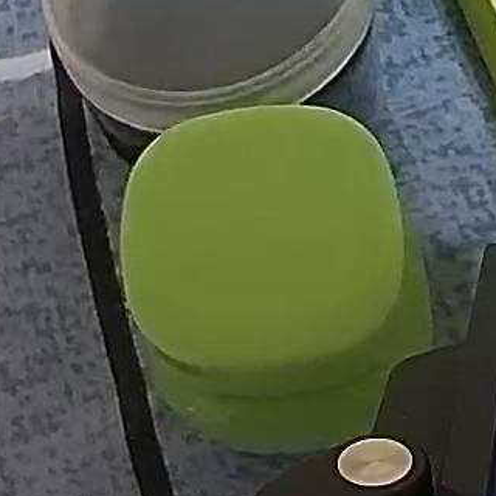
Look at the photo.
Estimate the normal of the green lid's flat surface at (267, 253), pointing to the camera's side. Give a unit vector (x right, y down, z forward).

(-0.17, -0.40, -0.90)

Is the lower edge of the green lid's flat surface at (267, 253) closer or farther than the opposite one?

closer

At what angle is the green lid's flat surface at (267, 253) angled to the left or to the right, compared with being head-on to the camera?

left by 10 degrees

